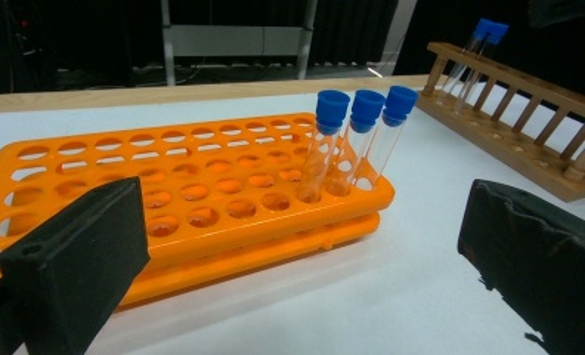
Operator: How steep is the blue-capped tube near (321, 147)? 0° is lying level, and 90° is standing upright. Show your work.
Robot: Ends: upper (336, 90); lower (306, 202)
Axis, lower to upper (right, down, forward): (0.14, -0.72, -0.68)
Up: (0.16, -0.79, -0.60)
Result: 84°
